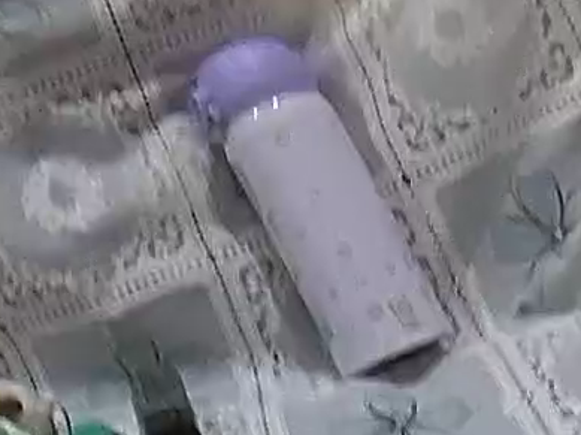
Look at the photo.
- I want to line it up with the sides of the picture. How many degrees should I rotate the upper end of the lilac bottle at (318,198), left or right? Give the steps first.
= Ends: upper (240,38); lower (390,362)
Result: turn it right by 25 degrees
